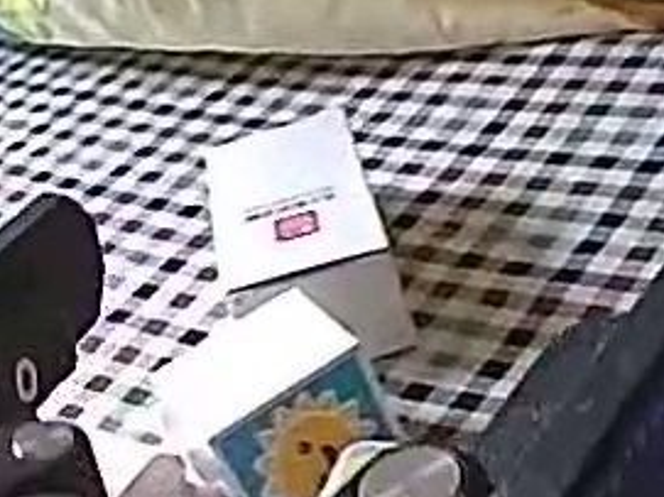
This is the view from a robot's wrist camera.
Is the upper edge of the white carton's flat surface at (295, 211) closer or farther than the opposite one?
Farther.
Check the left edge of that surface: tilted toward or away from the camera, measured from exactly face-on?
Away from the camera.
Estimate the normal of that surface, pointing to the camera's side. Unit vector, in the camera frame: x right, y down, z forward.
(-0.28, -0.83, -0.48)
